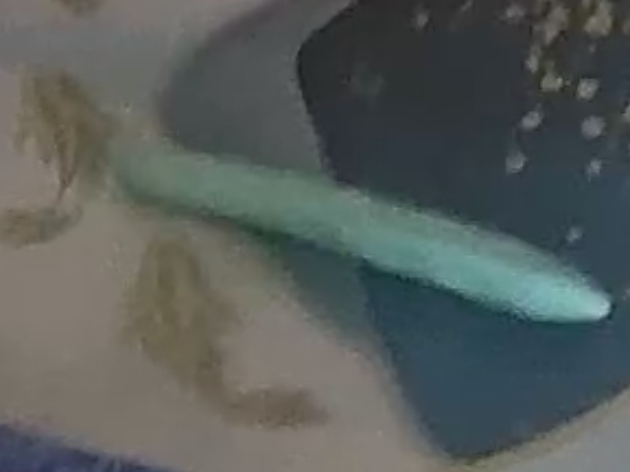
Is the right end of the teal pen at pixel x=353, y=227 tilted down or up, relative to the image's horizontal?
Down.
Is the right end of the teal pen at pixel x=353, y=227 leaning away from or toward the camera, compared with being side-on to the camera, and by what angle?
Toward by 18 degrees.
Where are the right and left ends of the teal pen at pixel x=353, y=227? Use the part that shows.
x=611, y=310 and x=93, y=151
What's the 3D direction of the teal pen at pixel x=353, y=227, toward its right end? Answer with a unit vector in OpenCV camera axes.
(0.91, 0.27, -0.32)
